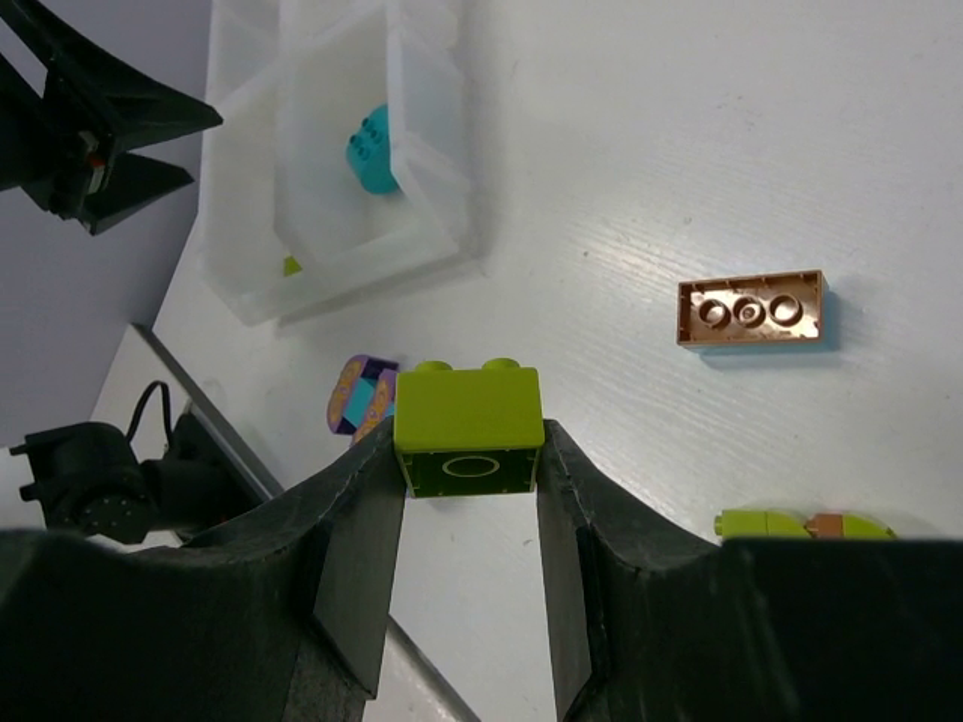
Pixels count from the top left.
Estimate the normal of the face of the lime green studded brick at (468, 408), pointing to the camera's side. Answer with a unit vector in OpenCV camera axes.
(0.01, -0.47, -0.88)
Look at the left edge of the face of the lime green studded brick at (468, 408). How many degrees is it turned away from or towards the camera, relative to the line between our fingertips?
towards by 2 degrees
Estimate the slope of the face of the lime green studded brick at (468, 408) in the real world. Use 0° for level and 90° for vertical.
41 degrees
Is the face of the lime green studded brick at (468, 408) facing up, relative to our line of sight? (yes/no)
yes
